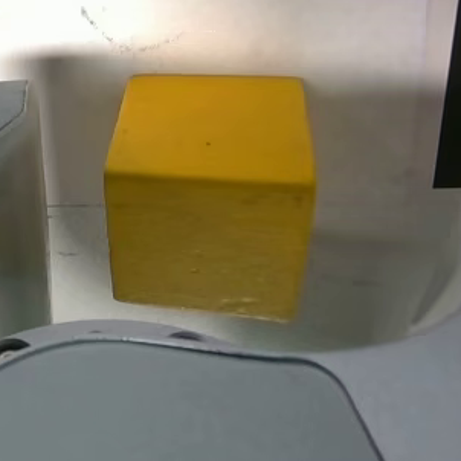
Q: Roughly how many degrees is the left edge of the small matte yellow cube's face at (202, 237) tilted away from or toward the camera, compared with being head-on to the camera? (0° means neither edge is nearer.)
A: Away by 5°.
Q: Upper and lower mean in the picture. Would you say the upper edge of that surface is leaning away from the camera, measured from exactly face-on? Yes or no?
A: No.
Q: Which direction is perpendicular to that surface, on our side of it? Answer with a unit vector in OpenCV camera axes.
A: x=-0.03, y=0.66, z=-0.75
